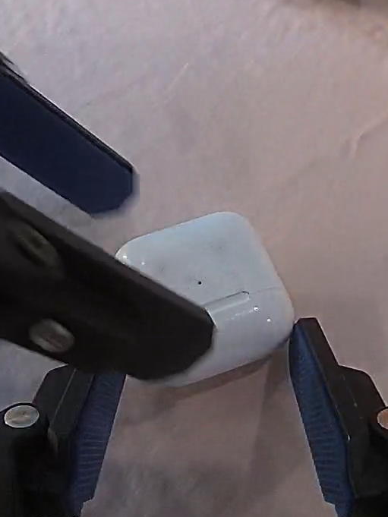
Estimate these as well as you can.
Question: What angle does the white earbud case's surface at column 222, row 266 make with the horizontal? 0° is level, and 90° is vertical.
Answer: 5°

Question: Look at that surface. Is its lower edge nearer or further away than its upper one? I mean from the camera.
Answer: nearer

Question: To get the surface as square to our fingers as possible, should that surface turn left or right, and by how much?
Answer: 0°

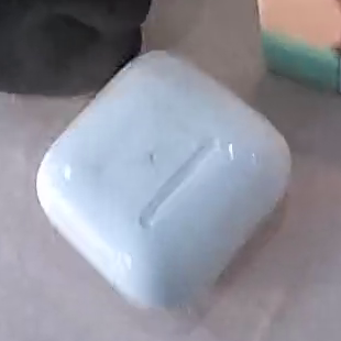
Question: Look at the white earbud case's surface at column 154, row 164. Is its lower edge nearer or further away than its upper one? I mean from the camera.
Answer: nearer

